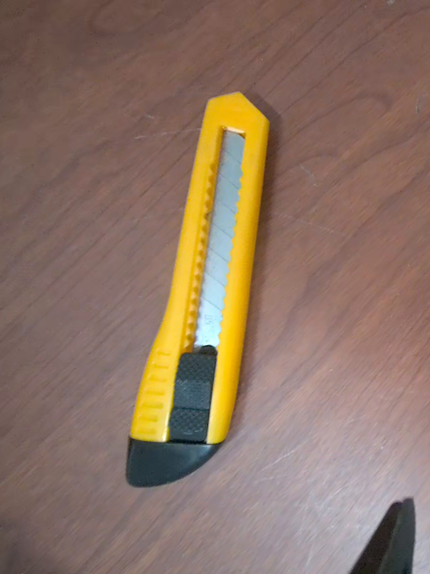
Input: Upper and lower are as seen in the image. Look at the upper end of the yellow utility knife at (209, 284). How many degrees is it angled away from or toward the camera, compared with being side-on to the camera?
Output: Toward the camera by 2°
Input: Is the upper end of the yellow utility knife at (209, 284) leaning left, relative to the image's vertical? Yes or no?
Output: No
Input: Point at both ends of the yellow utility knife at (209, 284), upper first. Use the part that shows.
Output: (243, 94) and (174, 483)
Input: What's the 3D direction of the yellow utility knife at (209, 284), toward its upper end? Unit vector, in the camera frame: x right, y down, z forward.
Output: [0.17, -0.99, -0.03]
